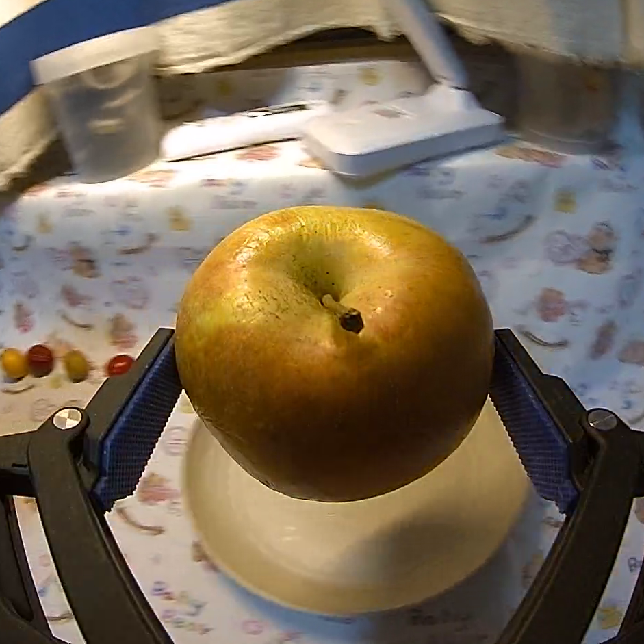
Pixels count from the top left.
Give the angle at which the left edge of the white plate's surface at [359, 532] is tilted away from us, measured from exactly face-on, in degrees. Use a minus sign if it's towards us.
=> 3
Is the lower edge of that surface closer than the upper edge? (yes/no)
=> yes
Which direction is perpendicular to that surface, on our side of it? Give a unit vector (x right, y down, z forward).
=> x=-0.11, y=-0.74, z=-0.67
